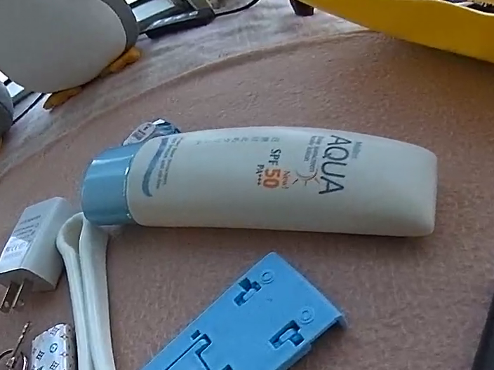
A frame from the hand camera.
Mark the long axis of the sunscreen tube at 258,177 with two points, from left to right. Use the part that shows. 79,191 and 436,198
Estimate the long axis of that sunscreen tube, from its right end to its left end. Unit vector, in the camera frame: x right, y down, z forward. (-0.91, 0.02, 0.41)
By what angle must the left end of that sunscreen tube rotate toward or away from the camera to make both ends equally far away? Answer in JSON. {"turn": "toward", "degrees": 27}
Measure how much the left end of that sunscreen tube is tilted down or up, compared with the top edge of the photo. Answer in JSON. {"direction": "up", "degrees": 1}
